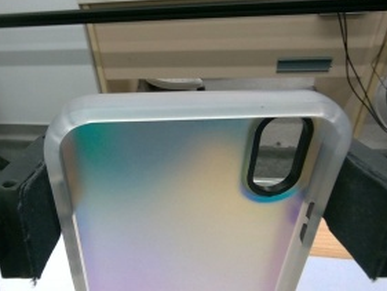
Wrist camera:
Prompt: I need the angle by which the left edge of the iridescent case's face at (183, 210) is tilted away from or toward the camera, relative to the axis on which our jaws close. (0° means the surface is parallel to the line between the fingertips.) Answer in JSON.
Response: {"direction": "toward", "degrees": 4}

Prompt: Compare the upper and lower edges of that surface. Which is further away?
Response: The lower edge

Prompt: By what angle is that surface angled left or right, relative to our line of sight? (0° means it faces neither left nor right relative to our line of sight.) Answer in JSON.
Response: {"direction": "right", "degrees": 9}

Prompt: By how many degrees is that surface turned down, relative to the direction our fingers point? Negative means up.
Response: 10

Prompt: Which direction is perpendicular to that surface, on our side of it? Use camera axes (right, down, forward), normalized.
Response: (0.15, 0.52, -0.84)

